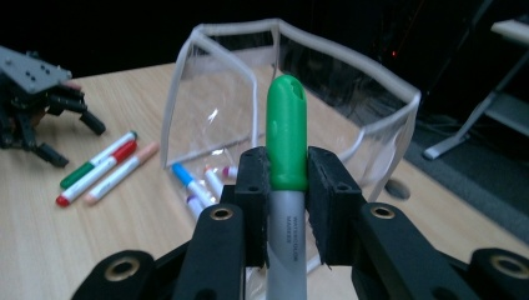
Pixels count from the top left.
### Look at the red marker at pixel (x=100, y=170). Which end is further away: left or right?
the right end

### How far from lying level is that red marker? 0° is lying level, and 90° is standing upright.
0°

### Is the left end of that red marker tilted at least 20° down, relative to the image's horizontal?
yes

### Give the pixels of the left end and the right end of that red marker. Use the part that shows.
(x=58, y=204) and (x=136, y=141)

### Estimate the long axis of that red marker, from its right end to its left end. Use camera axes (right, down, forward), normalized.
(-0.37, 0.58, -0.73)

